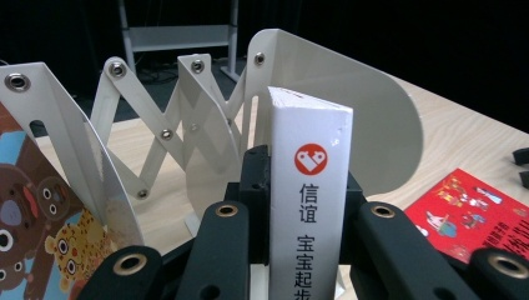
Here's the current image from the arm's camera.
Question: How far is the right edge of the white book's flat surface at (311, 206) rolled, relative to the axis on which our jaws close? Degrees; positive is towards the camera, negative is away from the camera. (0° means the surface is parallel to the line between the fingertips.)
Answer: 1

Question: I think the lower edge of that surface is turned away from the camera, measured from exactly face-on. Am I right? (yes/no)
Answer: yes

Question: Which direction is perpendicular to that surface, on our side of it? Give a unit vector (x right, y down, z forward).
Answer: [-0.01, 0.25, -0.97]

